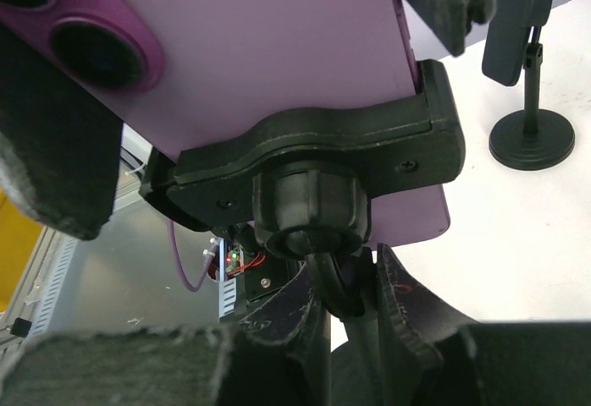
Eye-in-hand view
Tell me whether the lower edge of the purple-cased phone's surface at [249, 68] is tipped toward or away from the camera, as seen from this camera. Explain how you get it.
Normal (right, down, forward): (-0.02, 0.80, -0.60)
Result: away from the camera

